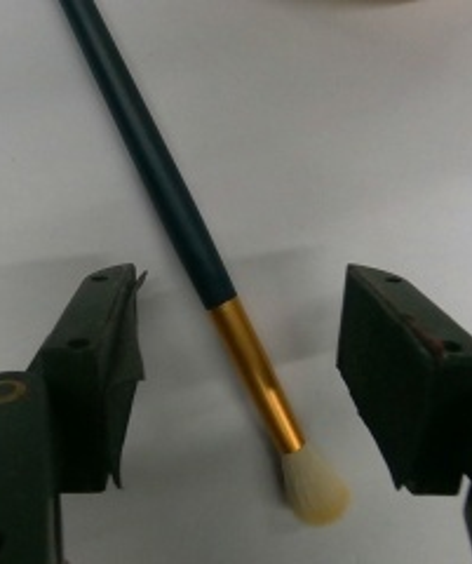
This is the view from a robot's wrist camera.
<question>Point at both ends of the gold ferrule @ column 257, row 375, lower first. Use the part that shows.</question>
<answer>column 295, row 450 and column 222, row 304</answer>
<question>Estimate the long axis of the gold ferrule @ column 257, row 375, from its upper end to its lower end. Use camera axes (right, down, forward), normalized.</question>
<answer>[0.44, 0.89, 0.09]</answer>
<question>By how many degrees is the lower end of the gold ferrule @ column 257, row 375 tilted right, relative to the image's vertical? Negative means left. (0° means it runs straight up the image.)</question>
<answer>27</answer>
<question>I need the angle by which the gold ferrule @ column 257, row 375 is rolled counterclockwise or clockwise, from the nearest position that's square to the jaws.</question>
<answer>Counterclockwise by 28°.</answer>
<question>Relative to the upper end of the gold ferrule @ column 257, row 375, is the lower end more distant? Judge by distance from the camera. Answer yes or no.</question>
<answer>Yes.</answer>
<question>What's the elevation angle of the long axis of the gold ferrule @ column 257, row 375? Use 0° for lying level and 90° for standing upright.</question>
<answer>1°.</answer>
